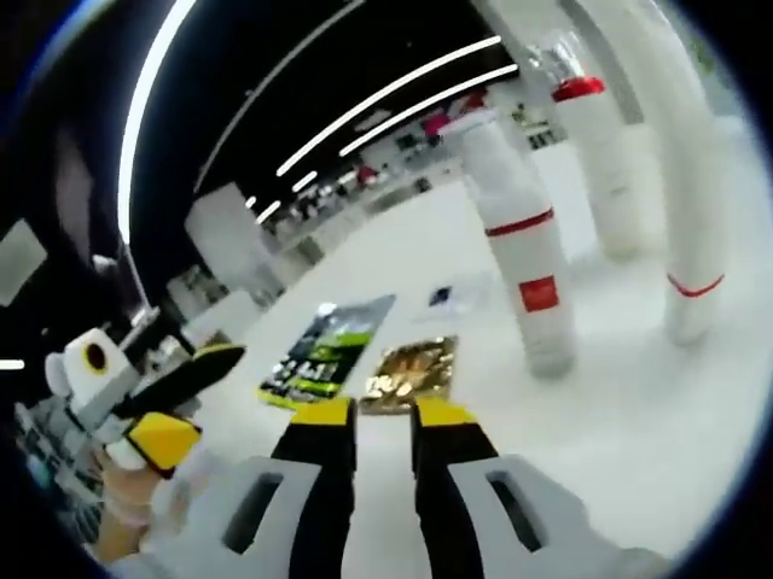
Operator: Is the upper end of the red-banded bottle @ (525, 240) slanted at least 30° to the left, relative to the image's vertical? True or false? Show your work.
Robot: Ends: upper (472, 111); lower (550, 378)
Result: False
